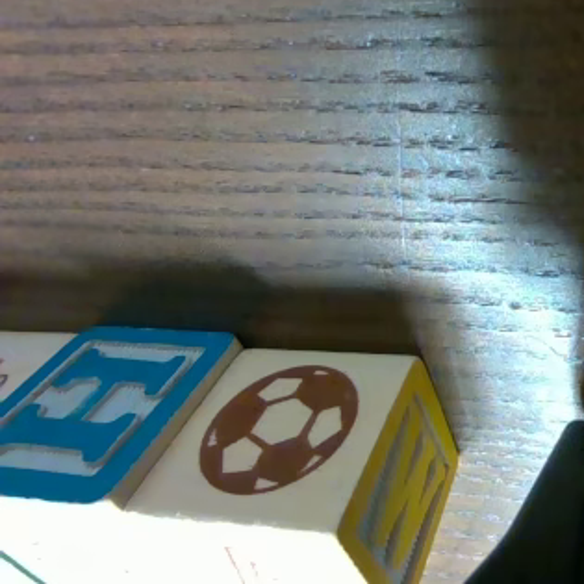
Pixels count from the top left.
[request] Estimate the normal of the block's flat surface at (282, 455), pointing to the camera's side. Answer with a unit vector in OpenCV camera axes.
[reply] [-0.37, -0.70, -0.61]
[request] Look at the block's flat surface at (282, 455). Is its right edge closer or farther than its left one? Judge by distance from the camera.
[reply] closer
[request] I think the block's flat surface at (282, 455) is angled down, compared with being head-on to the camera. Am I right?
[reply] no
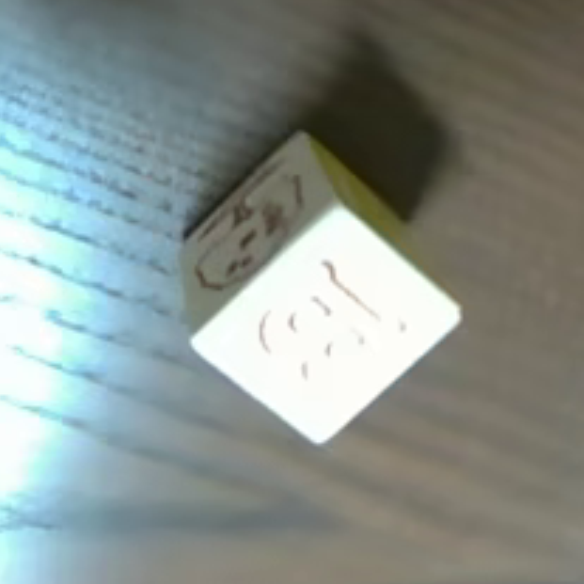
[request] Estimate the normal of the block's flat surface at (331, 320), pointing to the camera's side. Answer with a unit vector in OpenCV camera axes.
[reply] [0.10, 0.48, -0.87]
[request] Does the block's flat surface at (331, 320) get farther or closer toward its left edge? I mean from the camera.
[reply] closer
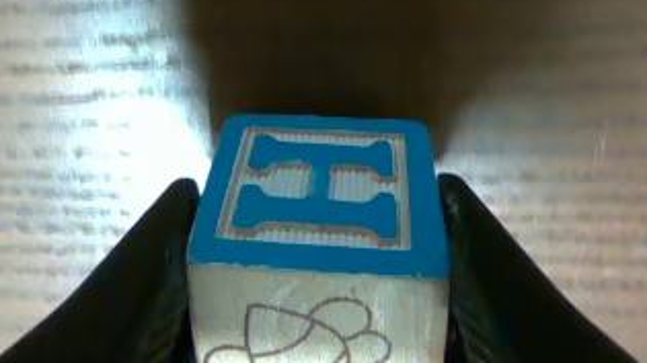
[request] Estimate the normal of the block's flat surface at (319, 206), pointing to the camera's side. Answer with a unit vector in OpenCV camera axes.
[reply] [0.01, -0.72, -0.69]
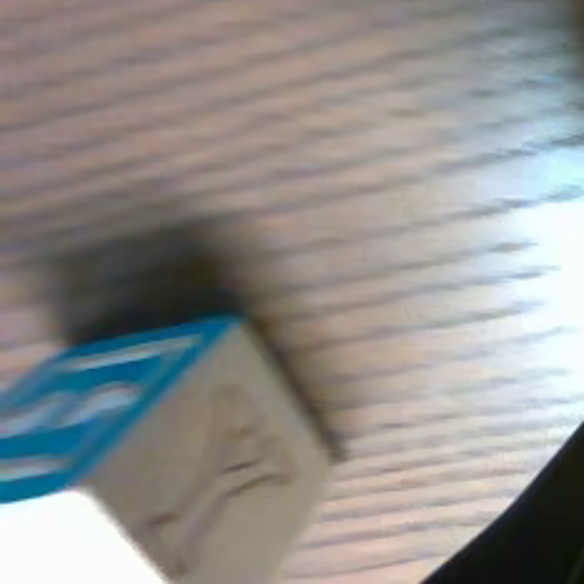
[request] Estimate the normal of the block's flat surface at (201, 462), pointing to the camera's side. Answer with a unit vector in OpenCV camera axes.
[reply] [0.75, -0.17, -0.64]
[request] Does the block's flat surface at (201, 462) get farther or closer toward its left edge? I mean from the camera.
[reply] closer
